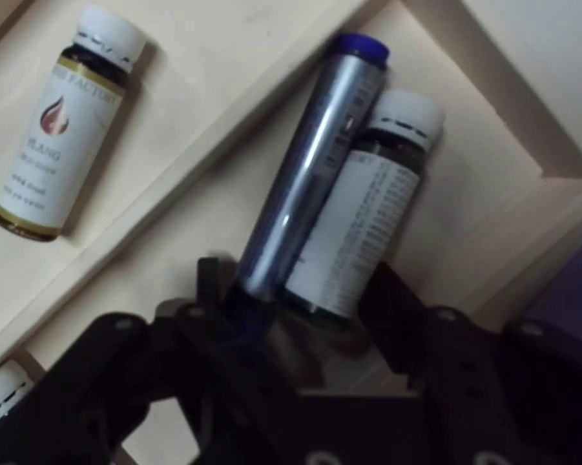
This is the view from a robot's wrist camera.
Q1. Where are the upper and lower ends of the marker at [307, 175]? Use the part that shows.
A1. [371, 37] and [249, 298]

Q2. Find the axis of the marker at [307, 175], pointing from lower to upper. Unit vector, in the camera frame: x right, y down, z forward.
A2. [0.42, -0.90, -0.08]

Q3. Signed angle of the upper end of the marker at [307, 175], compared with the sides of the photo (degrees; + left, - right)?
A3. -25

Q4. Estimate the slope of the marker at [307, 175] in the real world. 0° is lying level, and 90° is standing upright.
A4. 1 deg.

